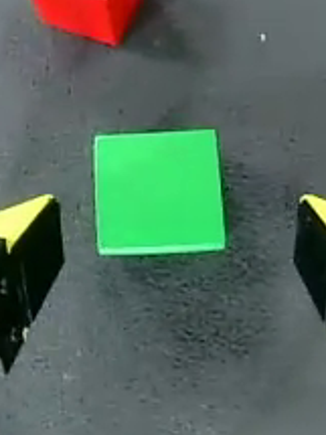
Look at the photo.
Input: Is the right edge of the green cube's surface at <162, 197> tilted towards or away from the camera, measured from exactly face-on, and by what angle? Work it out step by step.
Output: Normal (right, down, forward): [0.00, -0.05, -1.00]
Result: 0 deg
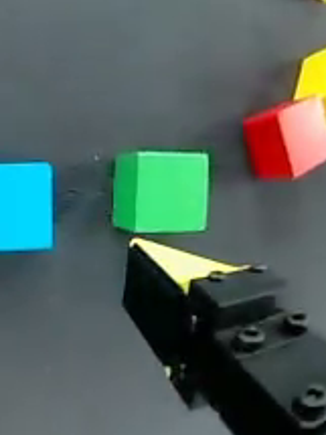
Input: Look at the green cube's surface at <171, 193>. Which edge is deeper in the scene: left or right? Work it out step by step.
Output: Normal (right, down, forward): [0.39, 0.05, -0.92]
Result: Right
